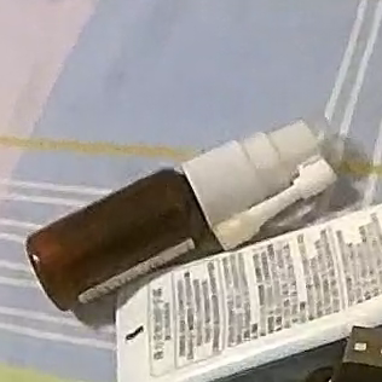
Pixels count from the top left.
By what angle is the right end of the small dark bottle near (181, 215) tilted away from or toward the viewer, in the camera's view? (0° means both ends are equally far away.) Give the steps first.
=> Ends: right (326, 151); left (38, 280)
Axis, left to right (right, down, forward): (0.92, -0.40, 0.04)
Result: away by 1°
